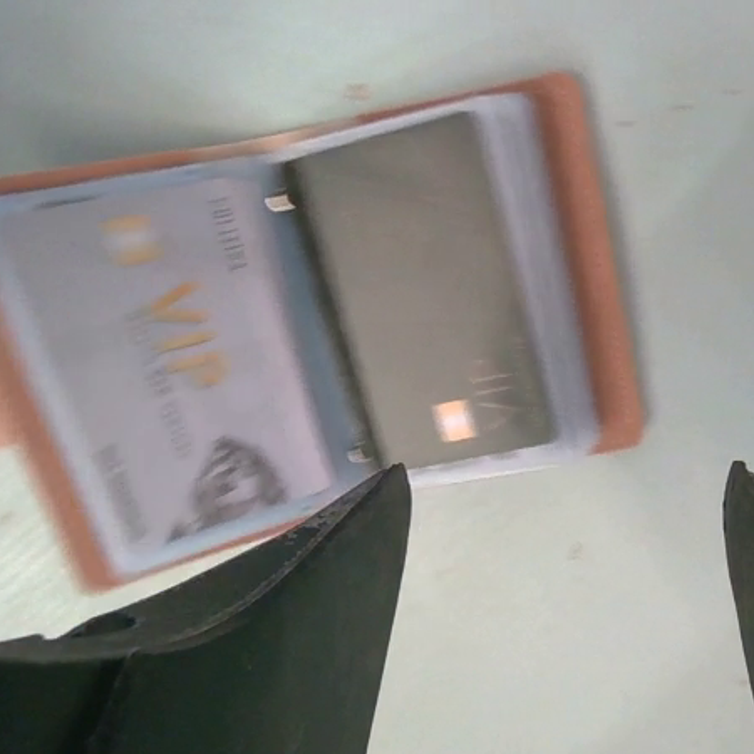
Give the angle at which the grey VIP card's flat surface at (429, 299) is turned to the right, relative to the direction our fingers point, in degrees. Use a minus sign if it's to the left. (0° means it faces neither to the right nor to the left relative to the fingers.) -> -6
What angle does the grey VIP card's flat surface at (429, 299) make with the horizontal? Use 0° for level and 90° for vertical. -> 9°
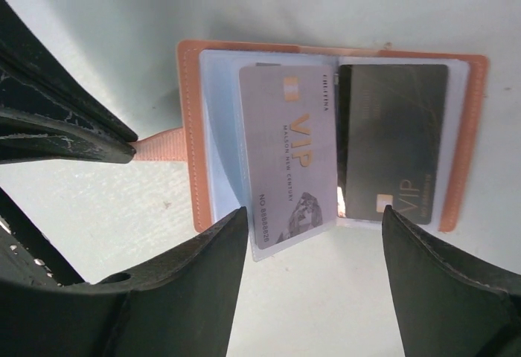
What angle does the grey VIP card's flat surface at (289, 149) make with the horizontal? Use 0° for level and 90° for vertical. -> 45°
